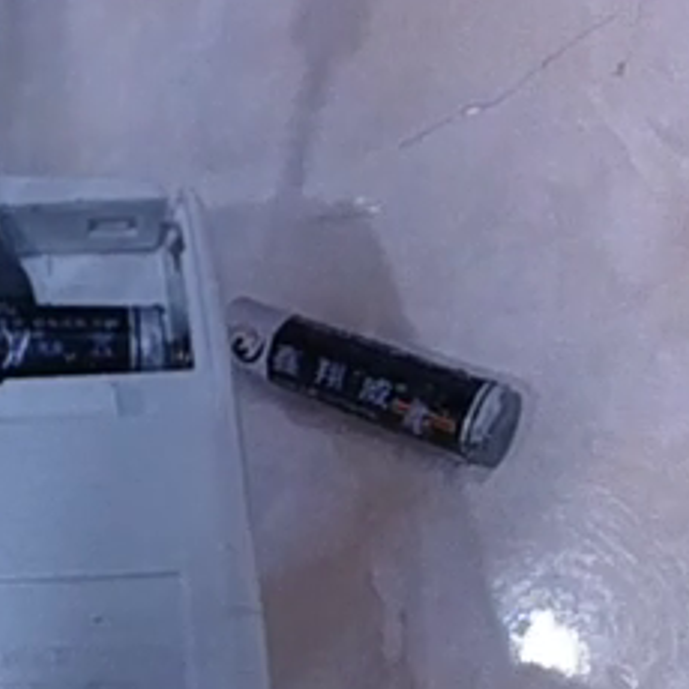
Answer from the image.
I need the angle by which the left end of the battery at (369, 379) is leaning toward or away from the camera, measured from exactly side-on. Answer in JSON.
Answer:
{"direction": "away", "degrees": 23}
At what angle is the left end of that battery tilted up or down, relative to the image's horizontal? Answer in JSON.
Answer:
{"direction": "up", "degrees": 22}
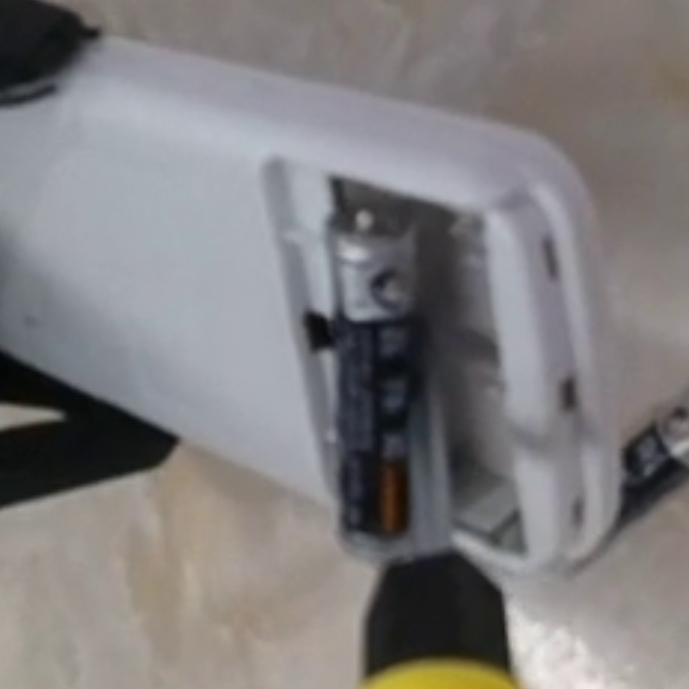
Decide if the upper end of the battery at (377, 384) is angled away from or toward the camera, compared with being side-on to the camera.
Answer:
toward
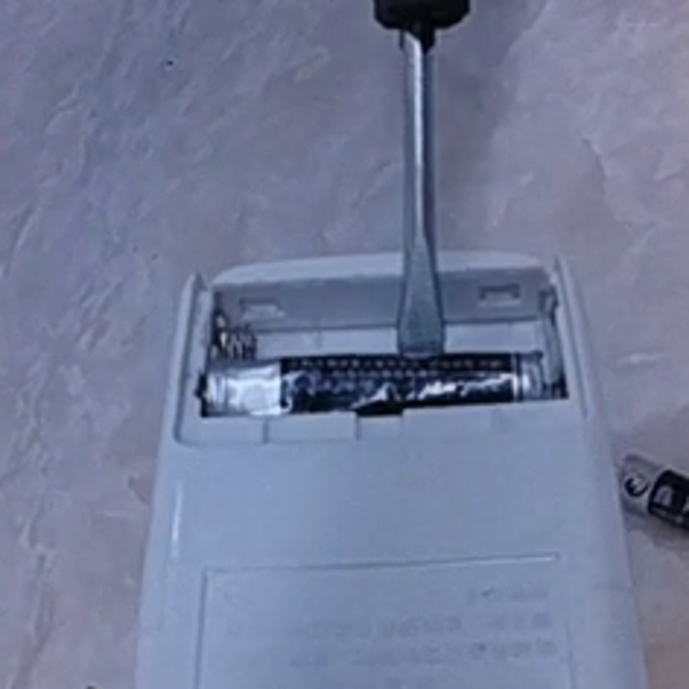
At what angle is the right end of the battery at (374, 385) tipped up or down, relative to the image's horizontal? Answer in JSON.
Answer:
{"direction": "up", "degrees": 3}
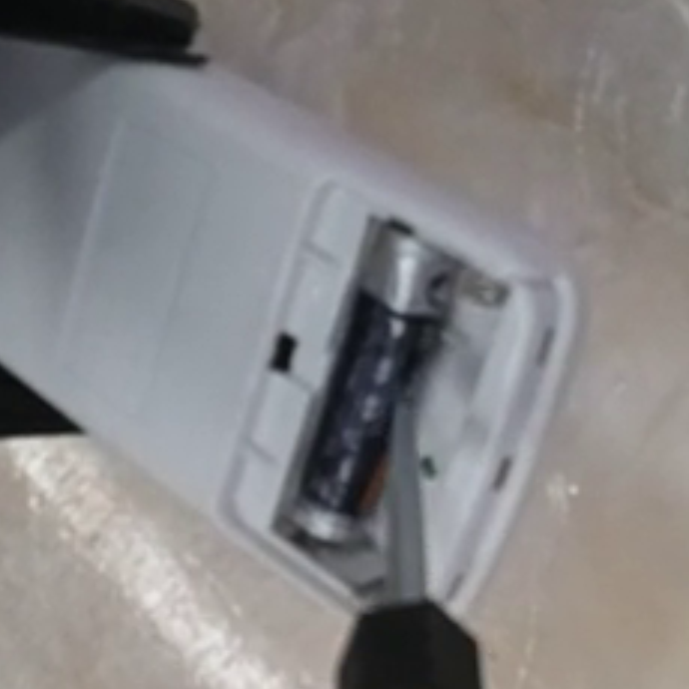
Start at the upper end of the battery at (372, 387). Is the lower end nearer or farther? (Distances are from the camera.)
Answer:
farther
